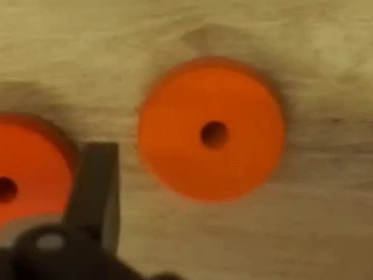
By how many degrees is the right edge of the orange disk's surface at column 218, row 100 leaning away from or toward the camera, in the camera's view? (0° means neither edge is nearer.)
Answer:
4° away from the camera.
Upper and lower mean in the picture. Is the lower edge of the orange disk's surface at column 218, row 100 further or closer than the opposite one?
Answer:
Further.
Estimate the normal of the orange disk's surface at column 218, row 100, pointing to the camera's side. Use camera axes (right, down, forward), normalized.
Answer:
x=0.03, y=0.35, z=-0.94
